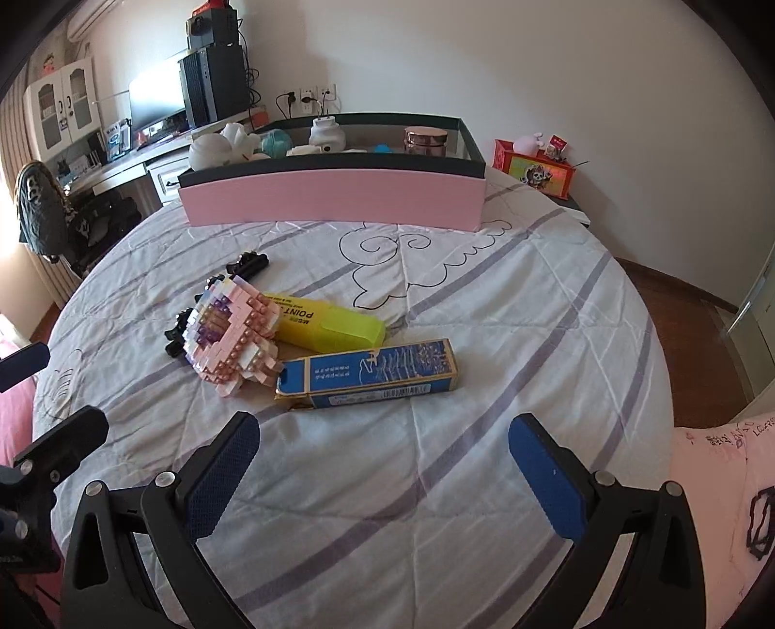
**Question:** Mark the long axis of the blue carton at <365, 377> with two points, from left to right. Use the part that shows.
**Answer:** <274, 388> and <456, 363>

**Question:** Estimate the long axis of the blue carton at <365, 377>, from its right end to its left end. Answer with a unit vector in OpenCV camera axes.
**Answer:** (-0.99, 0.13, -0.08)

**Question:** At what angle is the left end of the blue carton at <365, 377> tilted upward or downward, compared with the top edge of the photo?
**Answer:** Downward by 8 deg.

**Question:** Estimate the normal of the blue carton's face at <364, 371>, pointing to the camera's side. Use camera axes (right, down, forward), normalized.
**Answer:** (-0.02, -0.64, -0.77)

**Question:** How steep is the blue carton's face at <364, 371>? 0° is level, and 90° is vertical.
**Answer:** 4 deg.

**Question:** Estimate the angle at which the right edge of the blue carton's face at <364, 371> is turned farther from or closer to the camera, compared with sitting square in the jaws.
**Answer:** Closer to the camera by 2 deg.

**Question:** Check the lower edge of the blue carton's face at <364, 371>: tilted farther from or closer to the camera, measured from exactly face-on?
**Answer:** Closer to the camera.

